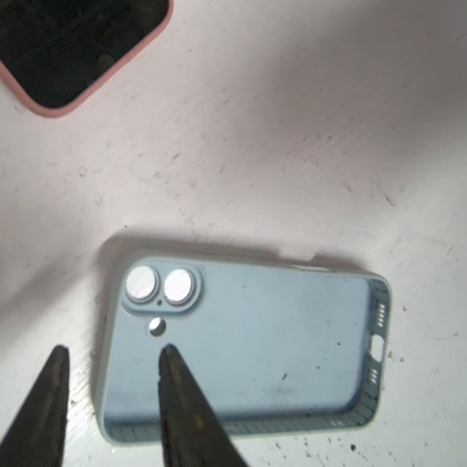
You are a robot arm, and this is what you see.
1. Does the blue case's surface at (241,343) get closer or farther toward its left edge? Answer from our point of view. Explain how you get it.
Normal (right, down, forward): [0.58, 0.15, -0.80]
Result: Closer.
